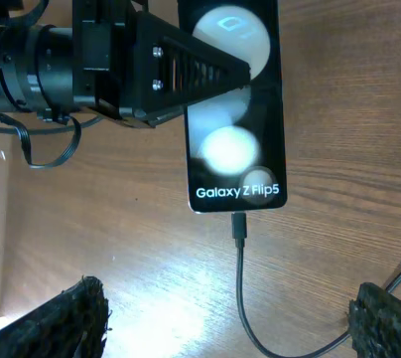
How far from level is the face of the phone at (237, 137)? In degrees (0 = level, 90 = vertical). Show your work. Normal (right, down, forward): (-0.08, 0.05, -1.00)
Up: (-0.69, -0.04, -0.72)
Result: 40°
